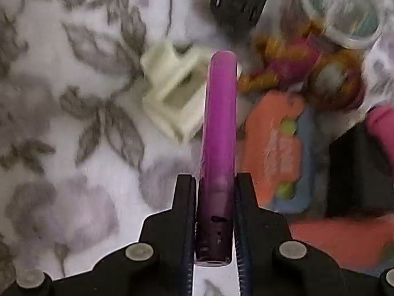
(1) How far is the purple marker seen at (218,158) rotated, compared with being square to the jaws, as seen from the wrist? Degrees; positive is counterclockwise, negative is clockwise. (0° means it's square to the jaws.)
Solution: -4
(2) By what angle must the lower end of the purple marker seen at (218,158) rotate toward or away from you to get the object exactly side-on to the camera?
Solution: turn it away from me by 7°
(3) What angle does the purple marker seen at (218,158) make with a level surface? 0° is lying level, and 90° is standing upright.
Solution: 6°
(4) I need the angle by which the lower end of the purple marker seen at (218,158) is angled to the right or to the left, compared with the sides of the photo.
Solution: left by 3°
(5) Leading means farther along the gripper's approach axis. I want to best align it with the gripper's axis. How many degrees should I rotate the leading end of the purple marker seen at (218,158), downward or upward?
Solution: turn it down by 58°
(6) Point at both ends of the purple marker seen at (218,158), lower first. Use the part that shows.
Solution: (212,266) and (223,50)
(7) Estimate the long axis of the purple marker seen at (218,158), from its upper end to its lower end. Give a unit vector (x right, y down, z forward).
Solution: [-0.06, 0.99, -0.14]
